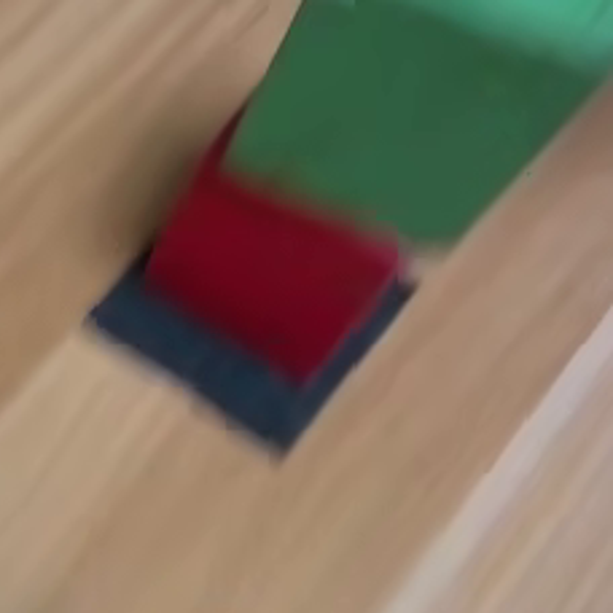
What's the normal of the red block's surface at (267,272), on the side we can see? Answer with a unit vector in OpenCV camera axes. x=-0.43, y=0.57, z=-0.70
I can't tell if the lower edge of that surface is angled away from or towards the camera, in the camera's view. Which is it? away from the camera
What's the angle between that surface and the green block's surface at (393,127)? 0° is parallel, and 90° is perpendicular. 4 deg
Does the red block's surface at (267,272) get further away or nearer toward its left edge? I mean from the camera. further away
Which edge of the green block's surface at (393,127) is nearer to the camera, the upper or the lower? the upper edge
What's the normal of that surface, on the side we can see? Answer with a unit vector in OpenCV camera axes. x=-0.40, y=0.63, z=-0.66
